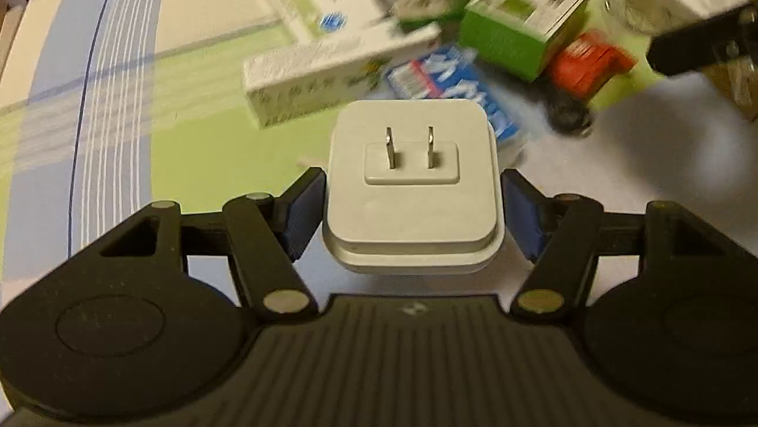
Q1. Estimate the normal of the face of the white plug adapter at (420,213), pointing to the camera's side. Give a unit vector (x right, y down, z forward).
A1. (-0.09, -0.38, -0.92)

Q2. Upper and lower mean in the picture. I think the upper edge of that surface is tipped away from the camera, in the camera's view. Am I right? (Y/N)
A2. Y

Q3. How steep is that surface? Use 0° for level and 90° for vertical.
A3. 1°

